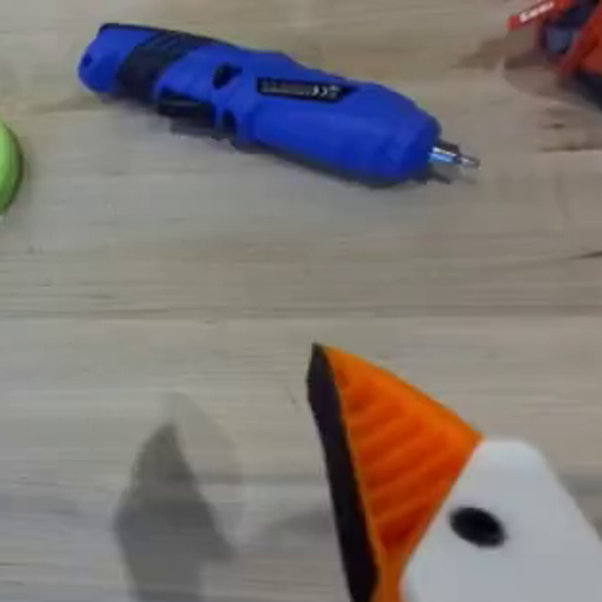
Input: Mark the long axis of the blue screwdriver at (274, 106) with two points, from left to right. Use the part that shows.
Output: (84, 45) and (474, 171)
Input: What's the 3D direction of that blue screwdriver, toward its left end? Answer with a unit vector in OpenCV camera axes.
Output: [-0.92, -0.39, 0.10]
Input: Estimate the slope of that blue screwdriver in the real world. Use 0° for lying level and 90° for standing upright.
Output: 1 degree.
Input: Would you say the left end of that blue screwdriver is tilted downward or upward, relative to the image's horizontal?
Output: Upward.
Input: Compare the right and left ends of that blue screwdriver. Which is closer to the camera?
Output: The right end.
